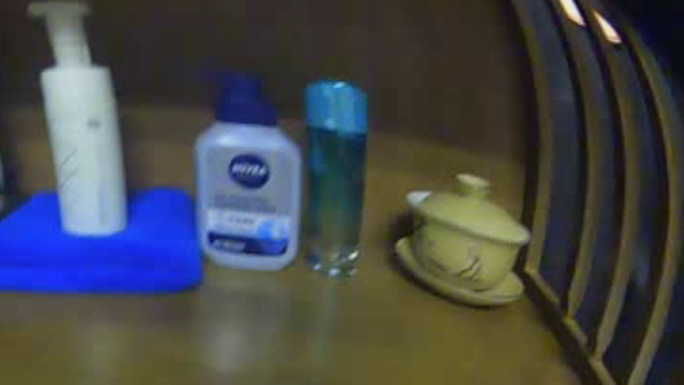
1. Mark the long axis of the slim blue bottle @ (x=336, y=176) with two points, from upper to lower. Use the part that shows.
(x=336, y=79) and (x=326, y=274)
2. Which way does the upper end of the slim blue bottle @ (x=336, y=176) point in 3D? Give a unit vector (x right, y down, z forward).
[0.15, -0.94, -0.32]
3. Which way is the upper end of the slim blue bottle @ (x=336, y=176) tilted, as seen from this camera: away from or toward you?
Toward
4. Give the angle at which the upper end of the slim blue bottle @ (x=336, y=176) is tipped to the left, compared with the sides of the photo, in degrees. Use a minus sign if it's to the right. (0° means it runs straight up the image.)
-3
